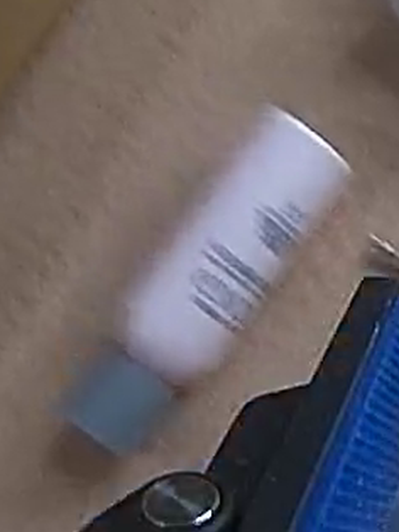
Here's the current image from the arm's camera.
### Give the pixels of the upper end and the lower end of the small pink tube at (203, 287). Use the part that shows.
(319, 137) and (90, 439)

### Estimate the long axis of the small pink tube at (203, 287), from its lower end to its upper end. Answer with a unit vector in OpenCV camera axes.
x=0.62, y=-0.79, z=-0.02

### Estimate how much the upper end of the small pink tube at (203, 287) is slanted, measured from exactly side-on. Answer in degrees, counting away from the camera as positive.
-2

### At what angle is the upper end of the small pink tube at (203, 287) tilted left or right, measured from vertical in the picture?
37 degrees right

